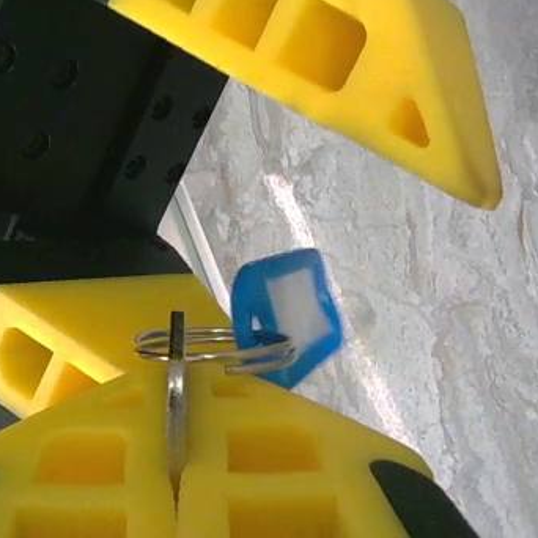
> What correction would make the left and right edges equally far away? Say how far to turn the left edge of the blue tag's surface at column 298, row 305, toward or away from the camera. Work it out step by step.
Normal (right, down, forward): x=0.71, y=-0.25, z=-0.66
Result: turn it away from the camera by 49°
